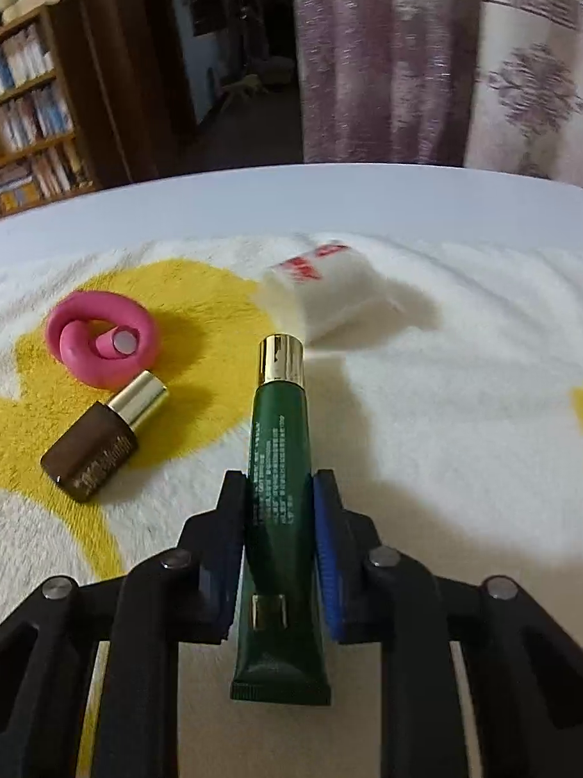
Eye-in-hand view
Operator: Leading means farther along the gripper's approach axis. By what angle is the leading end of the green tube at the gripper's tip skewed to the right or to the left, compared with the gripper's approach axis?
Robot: 0°
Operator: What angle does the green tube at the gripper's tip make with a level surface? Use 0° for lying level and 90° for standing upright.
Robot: 4°
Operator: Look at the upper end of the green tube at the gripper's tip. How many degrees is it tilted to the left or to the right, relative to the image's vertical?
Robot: 0°
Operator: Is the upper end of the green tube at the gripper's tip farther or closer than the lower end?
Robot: farther
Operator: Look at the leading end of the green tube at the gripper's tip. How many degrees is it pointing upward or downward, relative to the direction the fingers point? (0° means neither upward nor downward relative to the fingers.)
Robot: up by 33°
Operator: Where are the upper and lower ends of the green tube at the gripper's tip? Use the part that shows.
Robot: (280, 334) and (280, 707)
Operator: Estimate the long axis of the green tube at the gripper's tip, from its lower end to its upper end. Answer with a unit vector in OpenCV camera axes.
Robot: x=-0.02, y=-0.75, z=0.66
